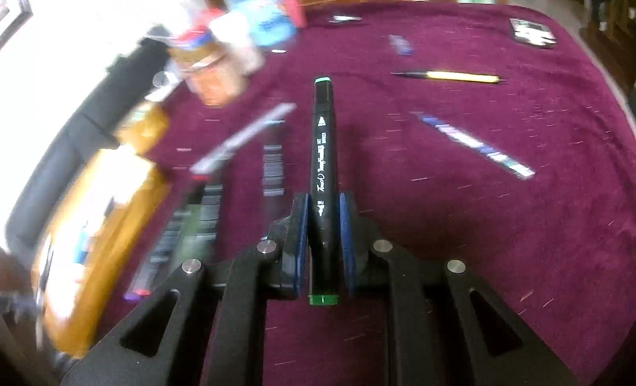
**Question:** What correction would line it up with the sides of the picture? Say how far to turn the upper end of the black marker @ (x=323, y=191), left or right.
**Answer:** 0 deg

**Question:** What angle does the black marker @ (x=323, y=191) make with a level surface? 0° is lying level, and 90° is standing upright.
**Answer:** 7 deg

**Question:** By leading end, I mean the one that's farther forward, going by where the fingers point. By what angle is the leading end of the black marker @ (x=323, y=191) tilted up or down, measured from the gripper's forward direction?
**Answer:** up by 37 deg

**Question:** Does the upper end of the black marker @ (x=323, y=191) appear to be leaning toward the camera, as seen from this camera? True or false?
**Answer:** false

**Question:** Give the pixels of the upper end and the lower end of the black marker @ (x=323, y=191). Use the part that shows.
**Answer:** (x=322, y=77) and (x=324, y=305)

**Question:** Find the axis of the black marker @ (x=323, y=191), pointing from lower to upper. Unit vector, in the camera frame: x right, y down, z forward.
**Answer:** x=0.00, y=-0.90, z=0.43

